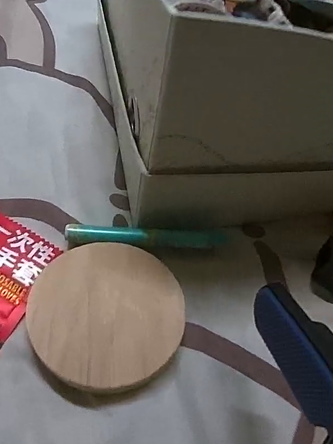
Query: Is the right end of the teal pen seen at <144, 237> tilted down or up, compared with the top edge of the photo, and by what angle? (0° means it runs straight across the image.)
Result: 3 deg down
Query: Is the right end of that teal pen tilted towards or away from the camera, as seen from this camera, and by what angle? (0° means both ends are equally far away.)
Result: 10 deg away
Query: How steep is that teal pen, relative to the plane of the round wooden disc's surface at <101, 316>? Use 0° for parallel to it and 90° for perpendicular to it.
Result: 5 deg
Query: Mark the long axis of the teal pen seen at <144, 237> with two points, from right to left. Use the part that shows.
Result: <225, 241> and <64, 231>
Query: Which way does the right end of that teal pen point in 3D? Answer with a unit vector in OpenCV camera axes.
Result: [0.97, 0.06, 0.22]
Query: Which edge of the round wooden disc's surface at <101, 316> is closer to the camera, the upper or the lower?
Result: lower
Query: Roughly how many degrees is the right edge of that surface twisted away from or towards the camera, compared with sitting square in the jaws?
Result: 1 deg towards
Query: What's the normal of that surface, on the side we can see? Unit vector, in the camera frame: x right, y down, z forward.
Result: [0.12, -0.57, -0.81]
